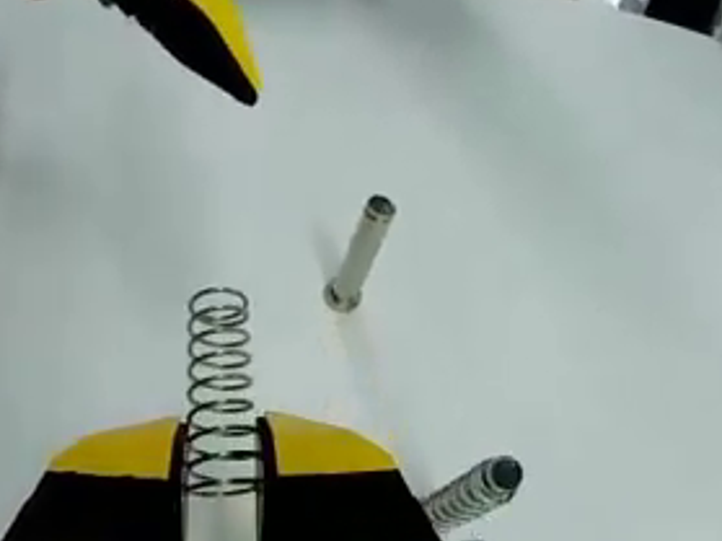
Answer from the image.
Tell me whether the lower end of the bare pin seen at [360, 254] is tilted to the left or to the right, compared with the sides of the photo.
Left

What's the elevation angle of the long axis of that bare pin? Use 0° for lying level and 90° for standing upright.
88°

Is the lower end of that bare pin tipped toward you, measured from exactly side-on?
No

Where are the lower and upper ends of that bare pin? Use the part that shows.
[335, 310] and [384, 196]

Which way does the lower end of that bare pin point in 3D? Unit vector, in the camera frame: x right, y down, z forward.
x=-0.27, y=0.61, z=0.75

